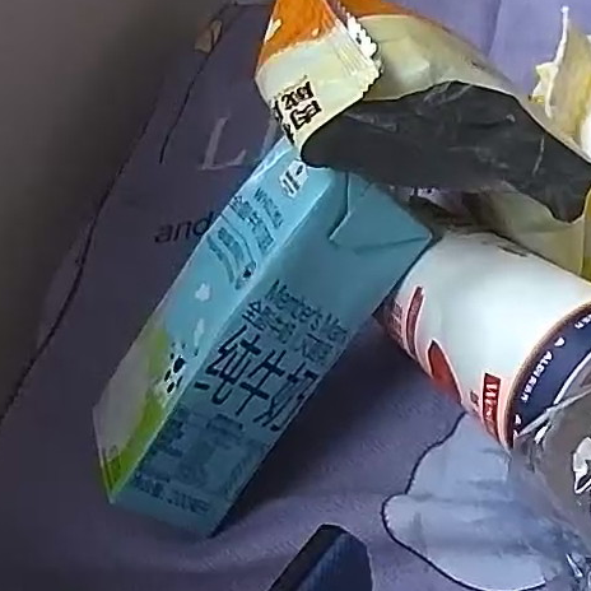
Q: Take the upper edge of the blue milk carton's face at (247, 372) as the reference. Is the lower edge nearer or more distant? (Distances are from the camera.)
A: More distant.
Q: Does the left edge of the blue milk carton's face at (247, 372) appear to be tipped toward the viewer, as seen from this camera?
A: Yes.
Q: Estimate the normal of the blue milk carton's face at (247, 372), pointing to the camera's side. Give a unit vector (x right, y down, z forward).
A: x=0.29, y=0.45, z=-0.84
